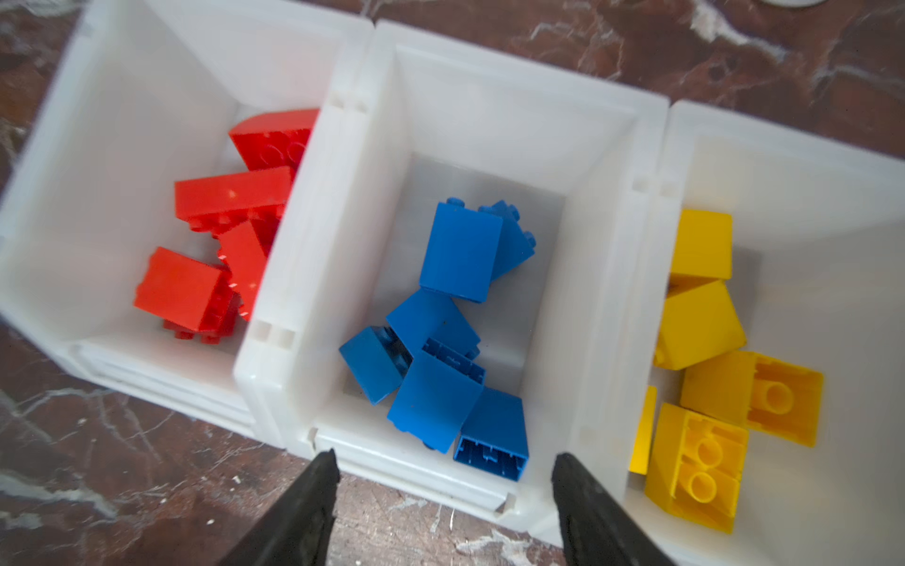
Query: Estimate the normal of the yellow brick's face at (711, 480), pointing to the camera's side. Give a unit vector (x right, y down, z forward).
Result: x=-0.11, y=-0.10, z=-0.99
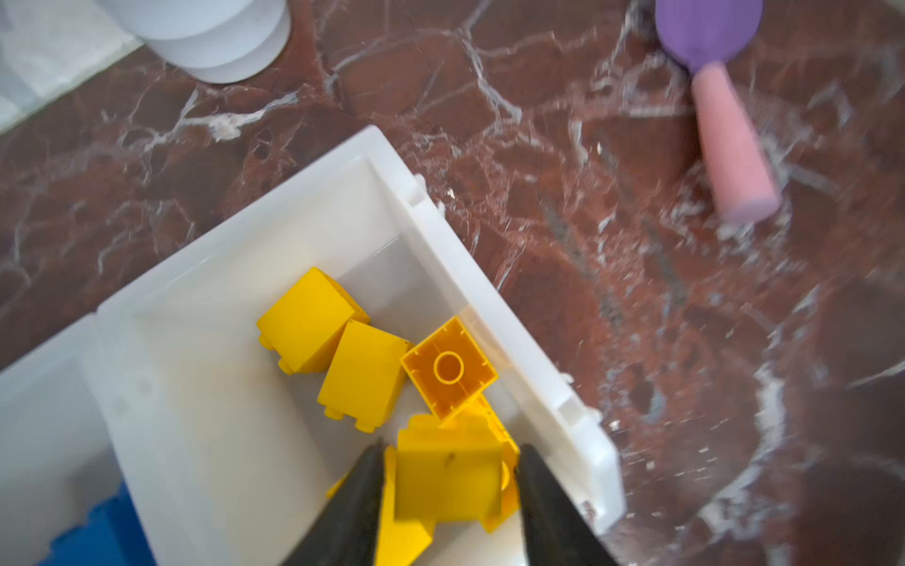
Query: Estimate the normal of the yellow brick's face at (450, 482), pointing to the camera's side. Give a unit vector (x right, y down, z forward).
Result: x=0.06, y=-0.04, z=-1.00
